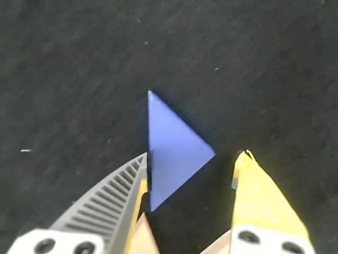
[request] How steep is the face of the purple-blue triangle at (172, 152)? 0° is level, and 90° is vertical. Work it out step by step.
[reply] Normal (right, down, forward): (0.07, 0.37, -0.93)
Up: (0.12, 0.36, -0.93)
Result: 3°
